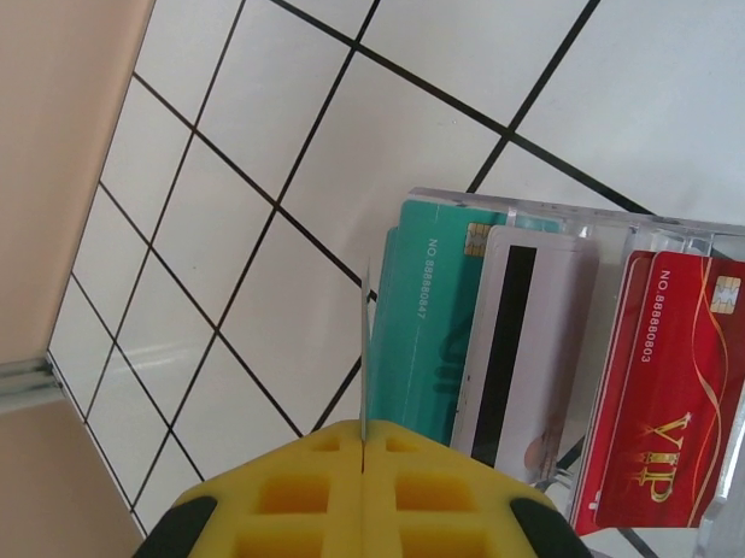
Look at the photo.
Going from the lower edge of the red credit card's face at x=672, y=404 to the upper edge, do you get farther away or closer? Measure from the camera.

Closer

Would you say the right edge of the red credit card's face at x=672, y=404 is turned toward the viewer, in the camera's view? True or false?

False

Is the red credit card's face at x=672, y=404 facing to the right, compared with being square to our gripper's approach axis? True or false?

True

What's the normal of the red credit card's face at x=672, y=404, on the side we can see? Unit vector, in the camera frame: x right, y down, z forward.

x=0.21, y=0.17, z=-0.96

